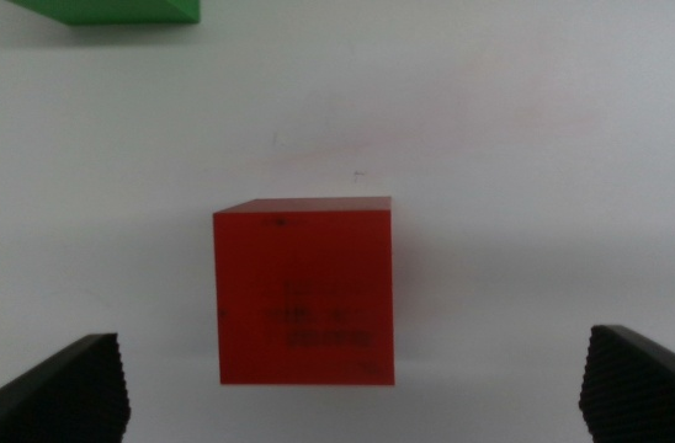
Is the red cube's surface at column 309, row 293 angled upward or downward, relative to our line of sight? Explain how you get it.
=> Normal (right, down, forward): [-0.07, 0.11, -0.99]
Result: Down
